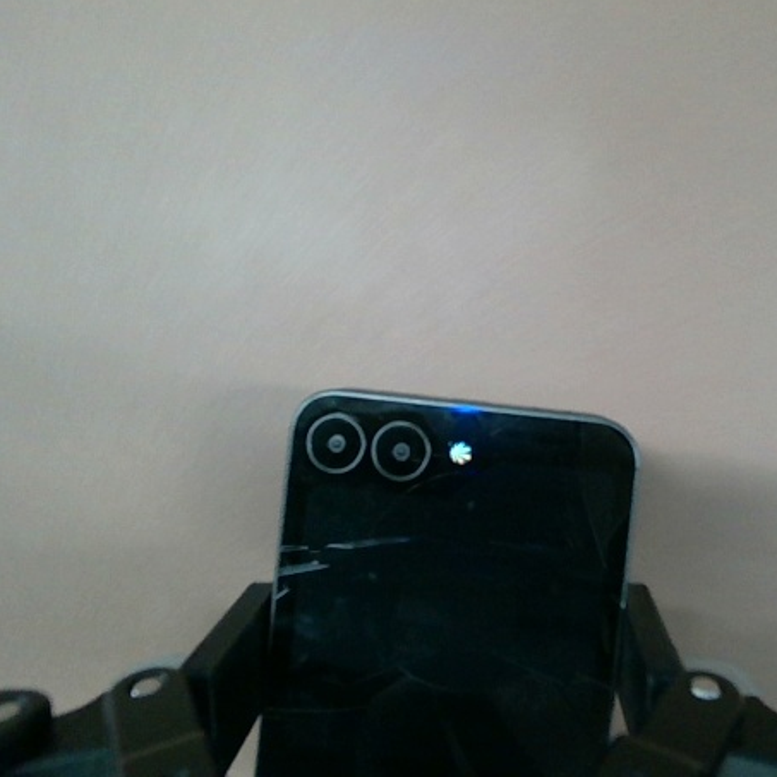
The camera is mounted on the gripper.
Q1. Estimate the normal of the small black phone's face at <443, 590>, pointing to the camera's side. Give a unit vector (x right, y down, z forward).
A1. (-0.13, 0.00, -0.99)

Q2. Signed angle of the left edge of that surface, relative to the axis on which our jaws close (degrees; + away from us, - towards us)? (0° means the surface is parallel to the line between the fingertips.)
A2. -2

